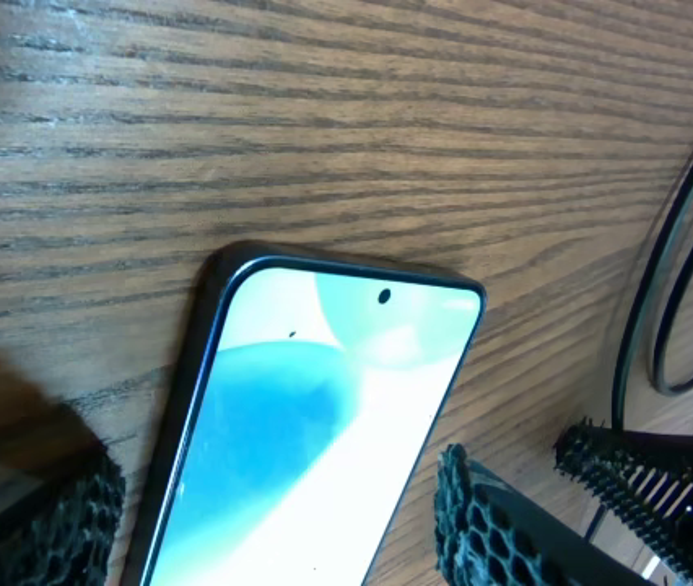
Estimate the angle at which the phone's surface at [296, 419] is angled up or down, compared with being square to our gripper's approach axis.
down by 1°
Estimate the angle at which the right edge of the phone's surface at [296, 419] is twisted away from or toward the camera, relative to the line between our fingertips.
away by 31°
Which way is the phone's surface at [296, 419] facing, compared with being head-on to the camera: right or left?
right
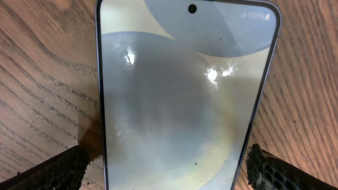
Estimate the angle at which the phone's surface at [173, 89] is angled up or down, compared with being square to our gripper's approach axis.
up by 6°
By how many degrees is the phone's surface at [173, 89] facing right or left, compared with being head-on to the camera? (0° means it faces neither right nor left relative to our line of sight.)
right by 4°
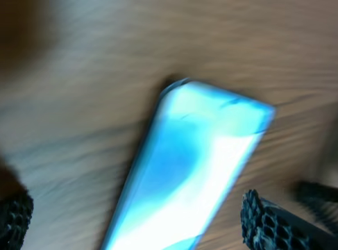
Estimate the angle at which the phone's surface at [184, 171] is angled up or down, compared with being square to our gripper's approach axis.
down by 2°
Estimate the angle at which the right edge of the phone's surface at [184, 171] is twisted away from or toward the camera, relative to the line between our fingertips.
away by 23°
